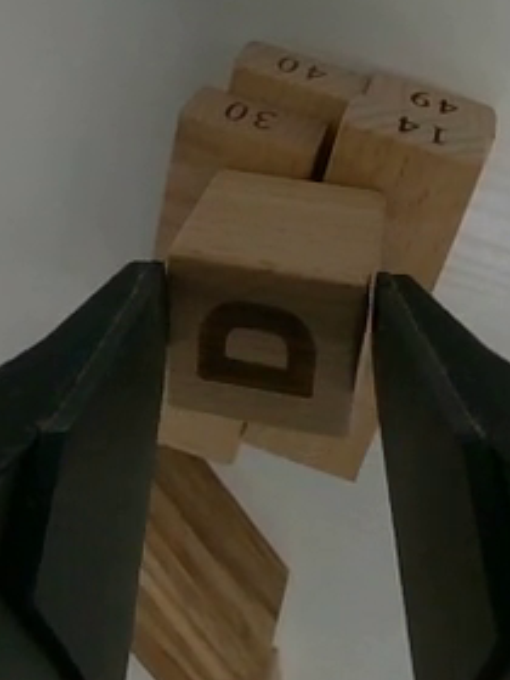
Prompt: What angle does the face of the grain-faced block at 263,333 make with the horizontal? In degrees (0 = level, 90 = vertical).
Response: 2°

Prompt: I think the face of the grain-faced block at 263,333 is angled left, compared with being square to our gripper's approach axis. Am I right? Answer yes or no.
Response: yes

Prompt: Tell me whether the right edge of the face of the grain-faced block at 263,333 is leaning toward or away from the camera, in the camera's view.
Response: toward the camera

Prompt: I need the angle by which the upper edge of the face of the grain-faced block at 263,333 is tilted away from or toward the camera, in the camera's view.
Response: 36° toward the camera

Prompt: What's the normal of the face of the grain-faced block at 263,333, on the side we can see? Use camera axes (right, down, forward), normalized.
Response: x=-0.20, y=0.58, z=-0.79

